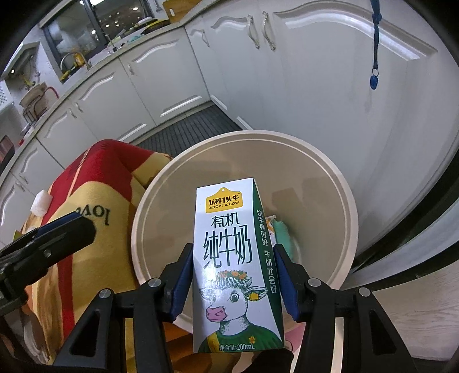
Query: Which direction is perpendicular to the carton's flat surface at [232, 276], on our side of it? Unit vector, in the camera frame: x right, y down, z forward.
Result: [-0.21, -0.68, -0.70]
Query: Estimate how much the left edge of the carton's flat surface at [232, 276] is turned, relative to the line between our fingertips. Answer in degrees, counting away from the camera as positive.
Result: 12
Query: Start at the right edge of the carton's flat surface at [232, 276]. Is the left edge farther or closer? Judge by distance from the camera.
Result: farther
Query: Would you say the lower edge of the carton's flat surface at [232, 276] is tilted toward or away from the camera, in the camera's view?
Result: toward the camera
